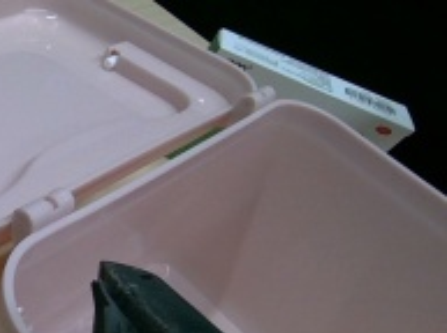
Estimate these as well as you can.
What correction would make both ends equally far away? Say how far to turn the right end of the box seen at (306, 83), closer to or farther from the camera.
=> Turn it 19 degrees closer to the camera.
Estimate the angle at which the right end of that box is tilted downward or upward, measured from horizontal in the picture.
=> 25 degrees down.
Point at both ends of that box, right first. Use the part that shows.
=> (412, 131) and (213, 40)
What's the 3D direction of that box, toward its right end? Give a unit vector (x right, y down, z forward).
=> [0.83, 0.47, 0.29]
